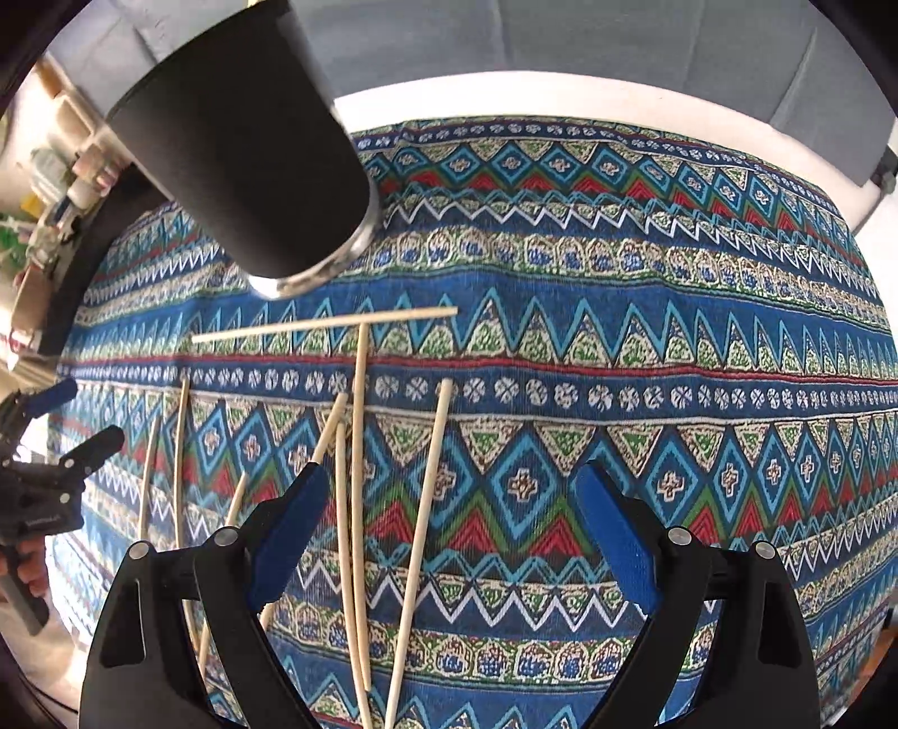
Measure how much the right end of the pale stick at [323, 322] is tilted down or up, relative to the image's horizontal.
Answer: 6° up.
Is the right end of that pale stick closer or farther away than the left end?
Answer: Closer.
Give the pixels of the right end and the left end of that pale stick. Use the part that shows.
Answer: [457, 311] and [191, 340]
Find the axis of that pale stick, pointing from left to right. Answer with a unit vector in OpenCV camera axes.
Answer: x=0.99, y=-0.04, z=-0.16
